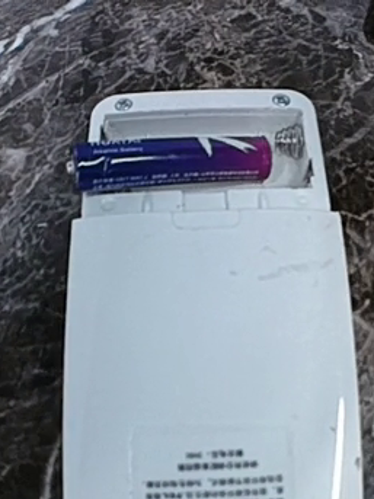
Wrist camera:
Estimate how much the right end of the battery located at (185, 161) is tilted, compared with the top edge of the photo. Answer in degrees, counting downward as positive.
-3
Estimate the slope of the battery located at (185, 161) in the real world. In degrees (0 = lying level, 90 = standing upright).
13 deg
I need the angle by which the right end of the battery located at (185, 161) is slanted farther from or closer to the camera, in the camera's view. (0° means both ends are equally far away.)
Farther from the camera by 11 deg
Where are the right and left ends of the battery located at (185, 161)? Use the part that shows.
(302, 159) and (69, 170)
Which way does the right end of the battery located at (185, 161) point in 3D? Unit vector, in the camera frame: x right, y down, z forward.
x=0.98, y=-0.08, z=0.18
